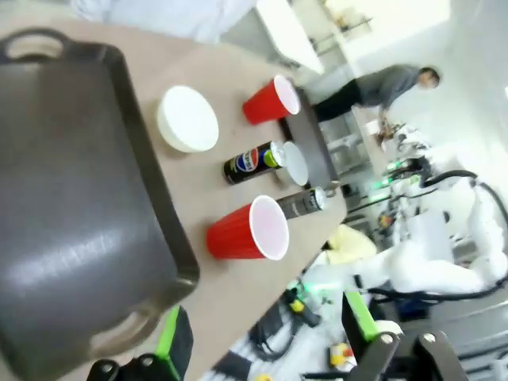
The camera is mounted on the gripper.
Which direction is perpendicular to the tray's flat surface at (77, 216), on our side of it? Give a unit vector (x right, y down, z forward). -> (0.79, -0.29, -0.53)
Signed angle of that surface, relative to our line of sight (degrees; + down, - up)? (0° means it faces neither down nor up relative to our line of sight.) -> -14
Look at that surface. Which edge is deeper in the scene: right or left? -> the right edge
